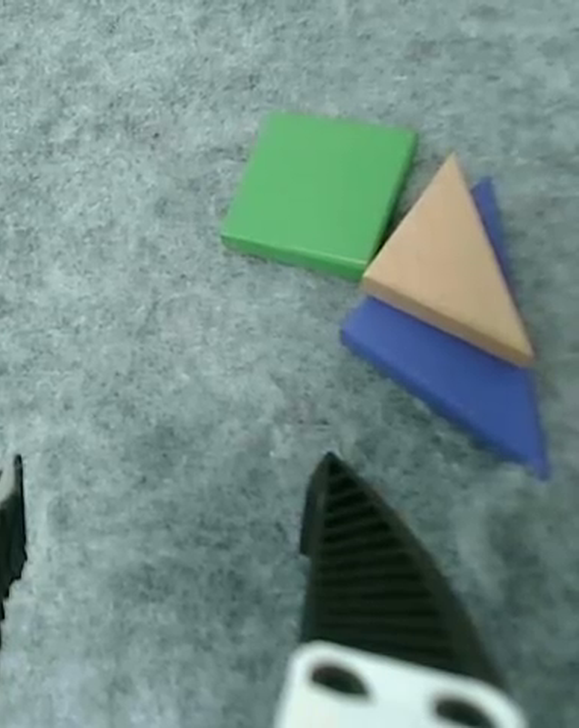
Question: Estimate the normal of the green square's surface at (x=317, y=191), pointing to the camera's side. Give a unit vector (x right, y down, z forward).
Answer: [-0.02, -0.30, -0.95]

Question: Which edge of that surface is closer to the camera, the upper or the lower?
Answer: lower

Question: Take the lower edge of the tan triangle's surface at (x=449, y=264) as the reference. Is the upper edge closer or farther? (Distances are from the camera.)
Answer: farther

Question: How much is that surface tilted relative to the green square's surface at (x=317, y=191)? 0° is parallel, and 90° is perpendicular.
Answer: 2 degrees

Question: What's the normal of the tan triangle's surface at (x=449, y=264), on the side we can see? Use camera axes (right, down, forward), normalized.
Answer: [-0.02, -0.33, -0.94]

